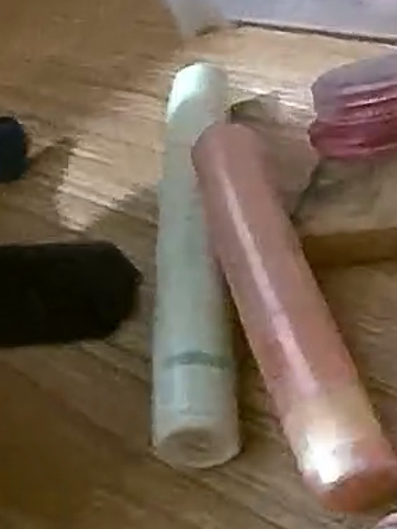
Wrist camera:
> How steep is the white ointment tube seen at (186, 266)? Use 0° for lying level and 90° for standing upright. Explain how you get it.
Ends: upper (183, 62); lower (205, 468)
Axis, lower to upper (right, down, forward): [-0.05, -0.74, 0.67]
Up: [-0.45, -0.62, -0.65]
Result: 2°
